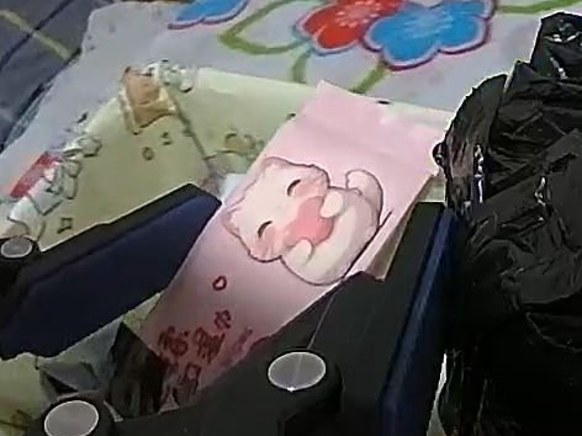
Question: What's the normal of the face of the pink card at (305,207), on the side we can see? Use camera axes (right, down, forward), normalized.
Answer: [-0.38, -0.48, -0.80]

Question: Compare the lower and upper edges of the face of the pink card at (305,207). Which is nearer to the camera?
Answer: Lower.

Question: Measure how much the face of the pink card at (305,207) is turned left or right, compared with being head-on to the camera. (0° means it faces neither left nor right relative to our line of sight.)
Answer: 24 deg left.

